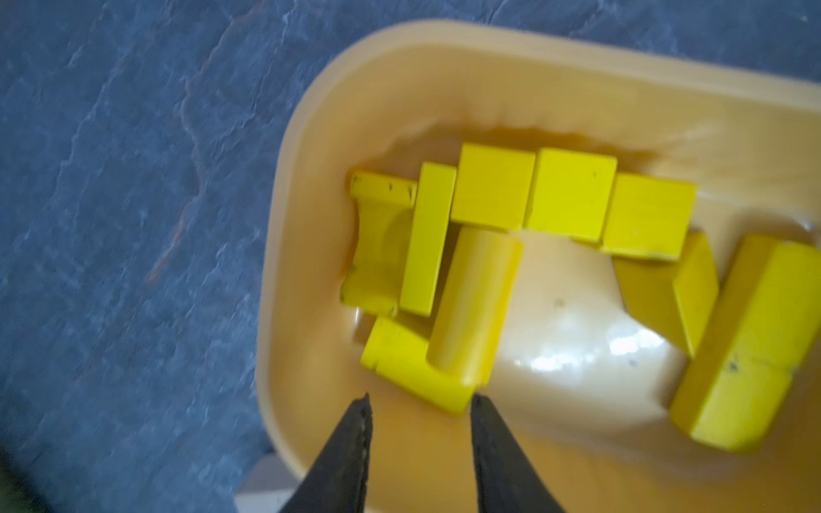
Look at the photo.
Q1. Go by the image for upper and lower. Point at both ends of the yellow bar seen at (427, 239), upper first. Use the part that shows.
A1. (441, 164) and (414, 313)

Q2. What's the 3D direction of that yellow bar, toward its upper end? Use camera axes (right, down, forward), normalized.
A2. [0.17, -0.96, -0.24]

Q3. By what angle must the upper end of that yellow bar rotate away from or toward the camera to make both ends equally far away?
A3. Turn it away from the camera by 11 deg

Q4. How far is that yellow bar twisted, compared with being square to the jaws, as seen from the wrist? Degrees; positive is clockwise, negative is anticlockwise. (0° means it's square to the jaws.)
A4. 11

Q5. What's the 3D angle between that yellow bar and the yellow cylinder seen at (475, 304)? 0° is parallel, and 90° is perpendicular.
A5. 7 deg

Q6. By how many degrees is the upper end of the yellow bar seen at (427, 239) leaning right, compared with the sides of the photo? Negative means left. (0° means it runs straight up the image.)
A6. 10

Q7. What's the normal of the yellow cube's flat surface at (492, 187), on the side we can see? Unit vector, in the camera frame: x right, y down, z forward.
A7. [-0.19, 0.17, -0.97]

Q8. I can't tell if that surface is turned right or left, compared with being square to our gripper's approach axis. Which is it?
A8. Left

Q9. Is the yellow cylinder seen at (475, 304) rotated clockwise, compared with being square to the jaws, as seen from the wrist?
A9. Yes

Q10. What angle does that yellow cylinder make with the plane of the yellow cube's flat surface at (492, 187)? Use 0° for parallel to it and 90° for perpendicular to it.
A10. 5 deg

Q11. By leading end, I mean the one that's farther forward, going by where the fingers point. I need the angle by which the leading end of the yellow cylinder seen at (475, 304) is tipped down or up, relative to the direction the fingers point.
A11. Up by 70 deg

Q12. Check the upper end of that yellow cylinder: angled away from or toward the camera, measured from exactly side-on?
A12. Toward the camera

